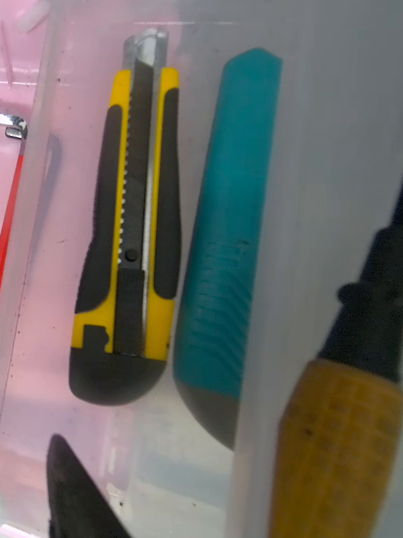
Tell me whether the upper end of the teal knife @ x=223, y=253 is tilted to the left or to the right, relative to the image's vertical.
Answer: Right.
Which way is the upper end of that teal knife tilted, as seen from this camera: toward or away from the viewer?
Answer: Away.
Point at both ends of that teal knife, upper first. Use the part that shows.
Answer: x=254, y=48 and x=196, y=436
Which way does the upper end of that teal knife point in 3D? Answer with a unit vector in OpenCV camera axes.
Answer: (0.14, -0.96, 0.23)
